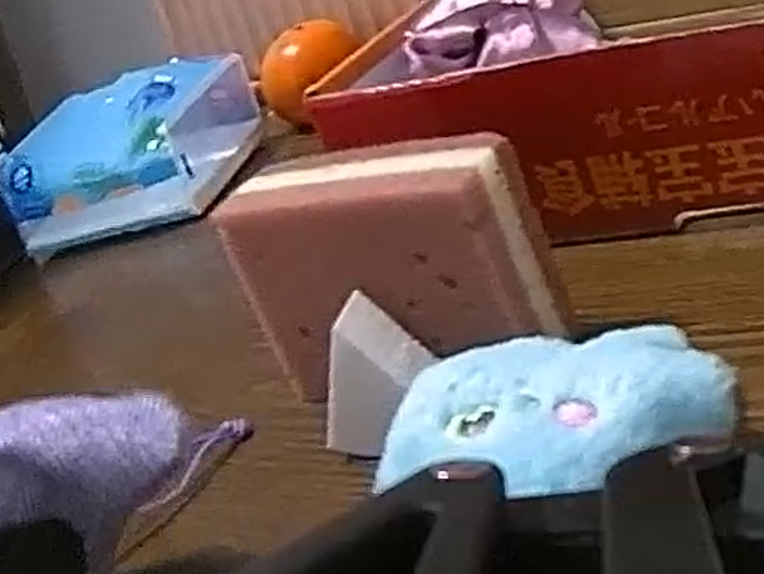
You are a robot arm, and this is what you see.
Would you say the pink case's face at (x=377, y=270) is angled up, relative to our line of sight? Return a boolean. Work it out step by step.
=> Normal (right, down, forward): x=-0.50, y=0.53, z=-0.69
Result: false
